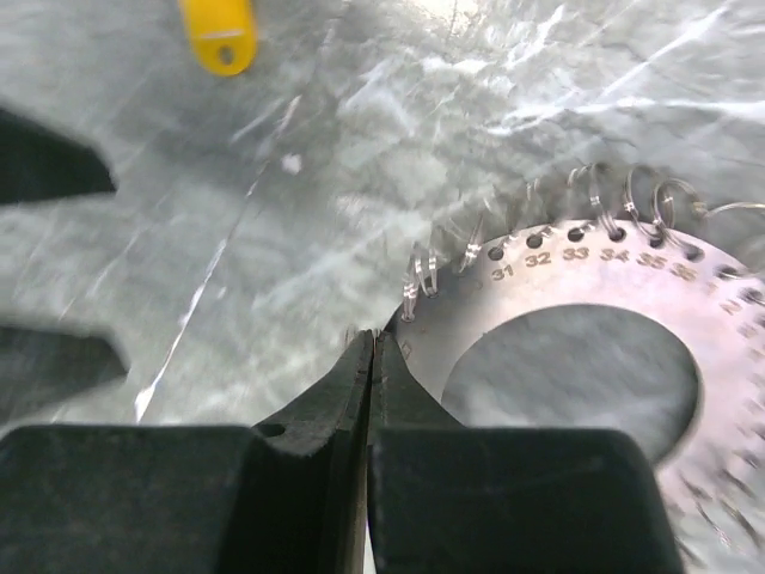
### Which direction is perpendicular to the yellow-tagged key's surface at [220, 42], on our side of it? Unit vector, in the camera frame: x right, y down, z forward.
x=-0.19, y=0.49, z=-0.85

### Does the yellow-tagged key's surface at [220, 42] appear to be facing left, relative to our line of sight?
Yes.

